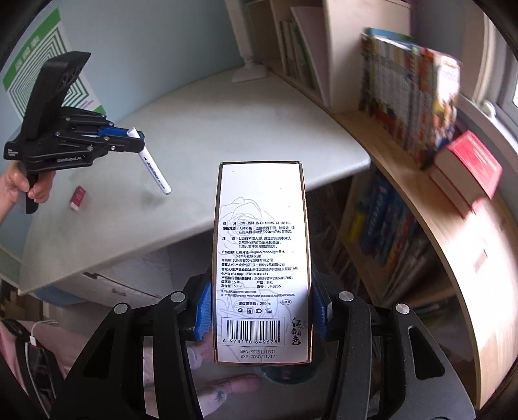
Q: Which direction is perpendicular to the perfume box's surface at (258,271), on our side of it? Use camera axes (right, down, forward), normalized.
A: [-0.03, -0.34, -0.94]
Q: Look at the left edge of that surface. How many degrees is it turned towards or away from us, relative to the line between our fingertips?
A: away from us by 1 degree
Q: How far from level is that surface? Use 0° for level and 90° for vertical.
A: 16 degrees
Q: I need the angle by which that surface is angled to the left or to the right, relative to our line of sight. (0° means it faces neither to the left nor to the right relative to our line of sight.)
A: to the left by 2 degrees
